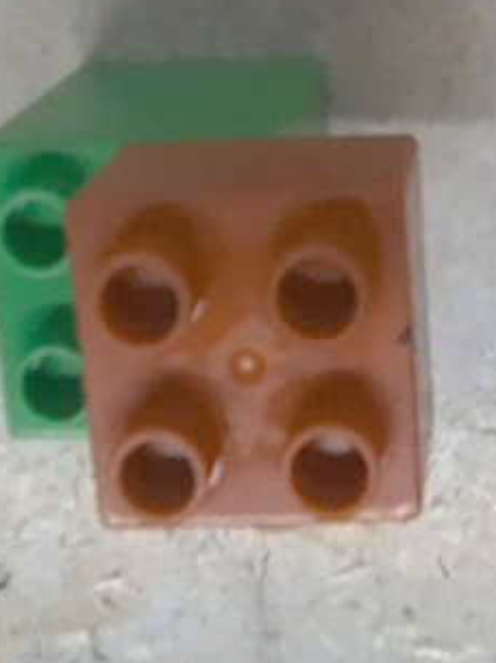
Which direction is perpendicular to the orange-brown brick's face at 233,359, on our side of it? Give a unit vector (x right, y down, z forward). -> (-0.18, 0.33, -0.93)
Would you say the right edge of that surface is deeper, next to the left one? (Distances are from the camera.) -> no
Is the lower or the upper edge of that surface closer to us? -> the upper edge
